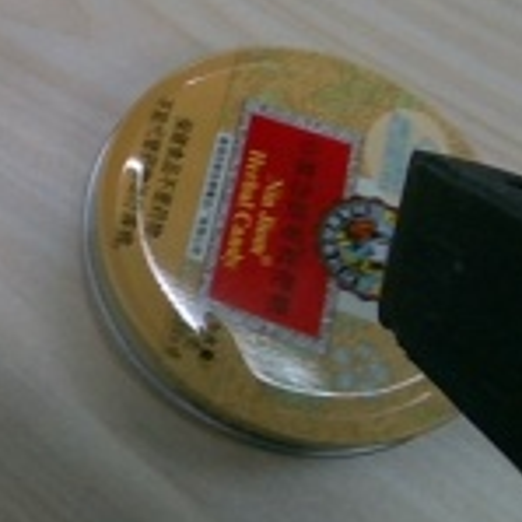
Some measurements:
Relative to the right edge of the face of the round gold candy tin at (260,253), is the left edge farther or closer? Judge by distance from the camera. Closer.
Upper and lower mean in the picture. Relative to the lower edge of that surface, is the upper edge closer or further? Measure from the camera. Further.
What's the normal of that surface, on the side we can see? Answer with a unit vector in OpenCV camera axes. (0.33, -0.27, -0.90)
